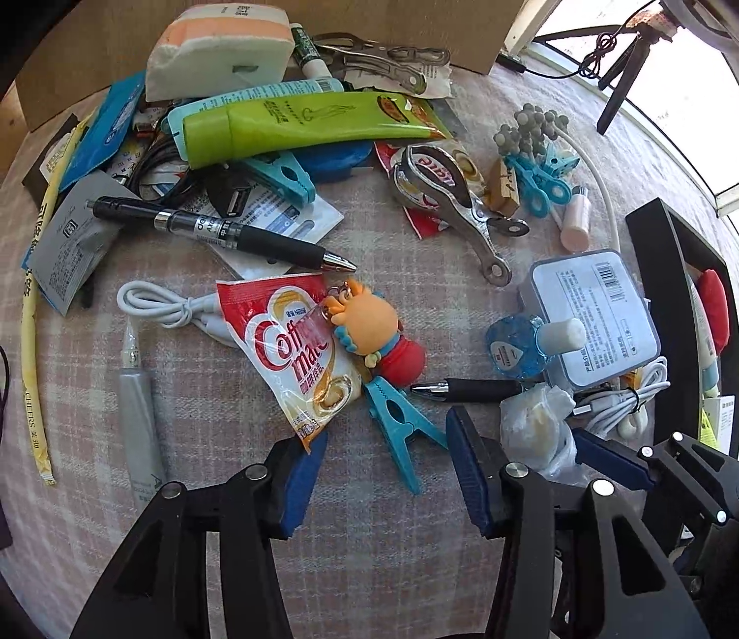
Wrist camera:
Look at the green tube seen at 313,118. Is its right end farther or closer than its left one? farther
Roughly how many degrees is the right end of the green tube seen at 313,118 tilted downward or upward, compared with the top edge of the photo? 6° upward
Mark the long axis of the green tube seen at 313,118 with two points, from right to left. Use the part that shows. 446,118 and 184,146
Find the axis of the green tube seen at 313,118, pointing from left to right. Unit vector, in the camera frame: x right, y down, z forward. [0.77, -0.42, 0.48]
